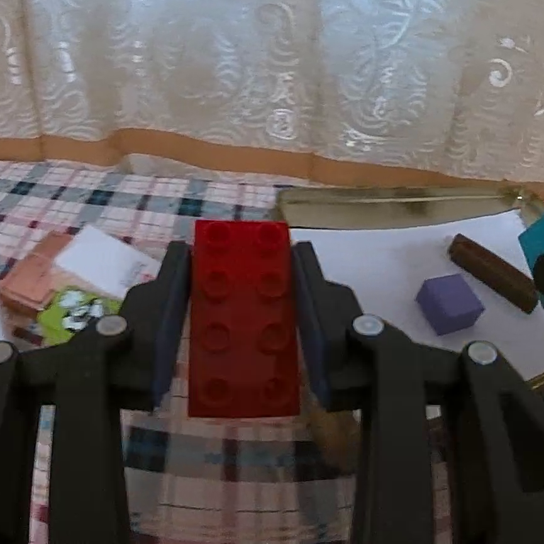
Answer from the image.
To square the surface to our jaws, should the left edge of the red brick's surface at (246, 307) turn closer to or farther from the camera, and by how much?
turn it 1° farther from the camera
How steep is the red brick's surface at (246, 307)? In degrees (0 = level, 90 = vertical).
23°
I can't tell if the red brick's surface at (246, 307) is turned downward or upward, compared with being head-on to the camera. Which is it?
up
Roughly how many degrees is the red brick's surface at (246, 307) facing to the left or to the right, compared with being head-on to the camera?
3° right
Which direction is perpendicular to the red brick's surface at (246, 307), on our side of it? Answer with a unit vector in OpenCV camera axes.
(0.11, -0.38, -0.92)
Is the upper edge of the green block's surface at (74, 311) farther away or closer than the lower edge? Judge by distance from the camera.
farther away
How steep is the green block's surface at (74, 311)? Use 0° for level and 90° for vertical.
0°
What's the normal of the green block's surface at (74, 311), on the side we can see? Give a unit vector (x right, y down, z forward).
(0.13, -0.70, -0.70)
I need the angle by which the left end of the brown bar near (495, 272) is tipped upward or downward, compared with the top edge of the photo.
36° up
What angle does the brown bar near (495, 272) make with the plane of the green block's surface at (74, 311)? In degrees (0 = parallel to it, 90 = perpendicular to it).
1°
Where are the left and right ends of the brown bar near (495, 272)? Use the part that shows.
(451, 241) and (538, 304)
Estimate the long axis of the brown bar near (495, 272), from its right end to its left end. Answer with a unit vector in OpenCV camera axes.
(-0.60, -0.63, 0.50)
